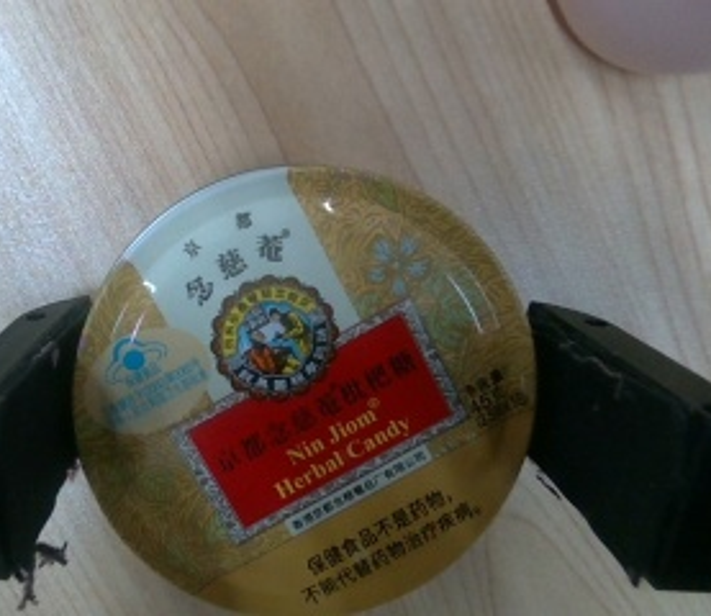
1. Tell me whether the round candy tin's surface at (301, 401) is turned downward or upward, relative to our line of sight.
down
